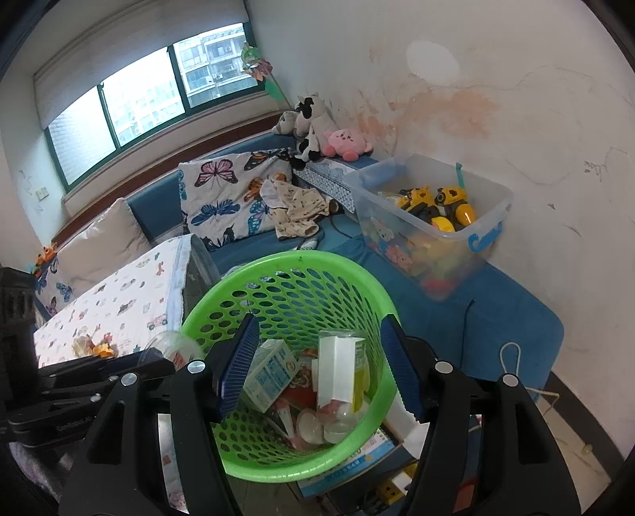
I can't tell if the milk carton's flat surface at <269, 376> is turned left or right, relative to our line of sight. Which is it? right
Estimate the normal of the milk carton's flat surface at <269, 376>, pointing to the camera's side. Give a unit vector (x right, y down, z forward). x=0.77, y=-0.21, z=-0.60
